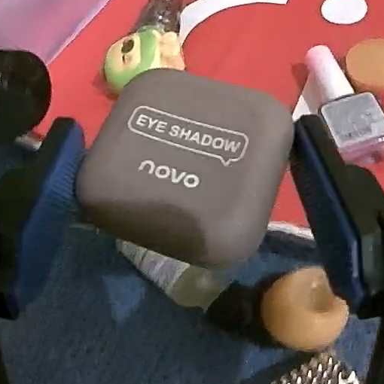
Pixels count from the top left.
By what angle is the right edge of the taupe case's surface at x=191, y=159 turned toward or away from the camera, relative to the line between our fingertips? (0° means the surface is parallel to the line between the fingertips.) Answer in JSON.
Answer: {"direction": "toward", "degrees": 5}
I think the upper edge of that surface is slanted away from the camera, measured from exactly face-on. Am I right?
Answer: yes
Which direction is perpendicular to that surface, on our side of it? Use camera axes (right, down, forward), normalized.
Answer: [-0.08, -0.39, -0.92]
